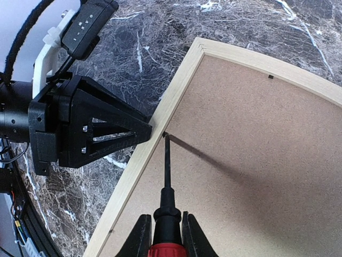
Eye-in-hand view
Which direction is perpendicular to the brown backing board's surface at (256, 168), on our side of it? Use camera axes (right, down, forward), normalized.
x=-0.37, y=-0.23, z=-0.90

